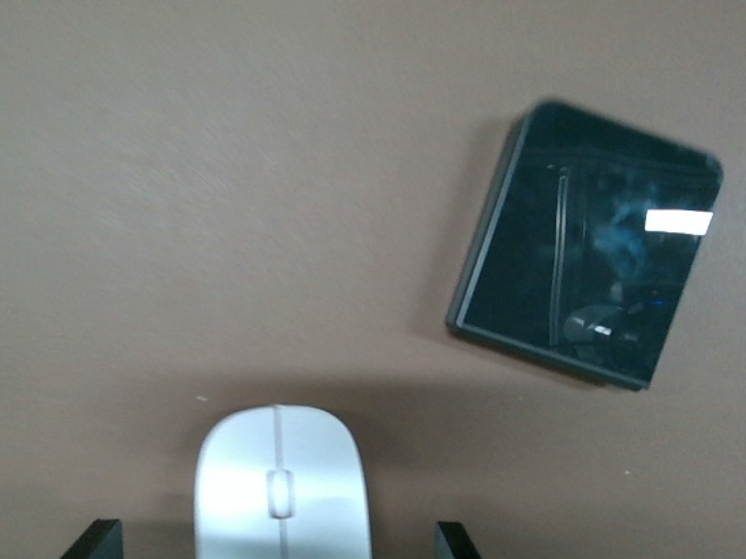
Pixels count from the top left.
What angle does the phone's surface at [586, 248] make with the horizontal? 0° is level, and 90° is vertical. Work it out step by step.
Normal (right, down, forward): x=0.12, y=0.00, z=-0.99
Up: x=0.14, y=-0.01, z=-0.99
Result: 1°
